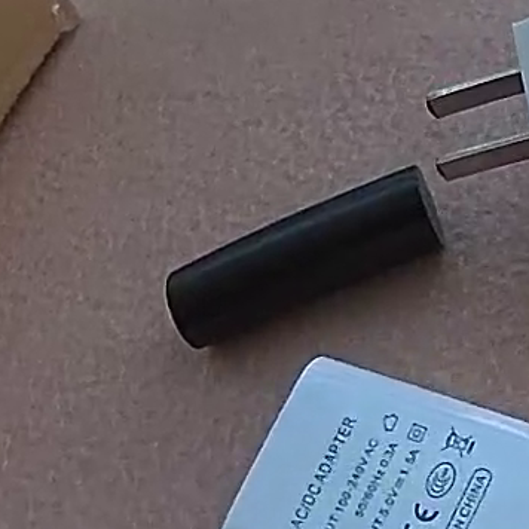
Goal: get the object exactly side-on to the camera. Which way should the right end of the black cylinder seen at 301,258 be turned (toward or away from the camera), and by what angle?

Turn it 16 deg away from the camera

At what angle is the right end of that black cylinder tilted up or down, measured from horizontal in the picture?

25 deg up

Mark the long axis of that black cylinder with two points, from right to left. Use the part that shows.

432,200 and 174,322

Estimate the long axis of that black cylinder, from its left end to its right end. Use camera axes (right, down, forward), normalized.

(0.87, -0.39, -0.31)

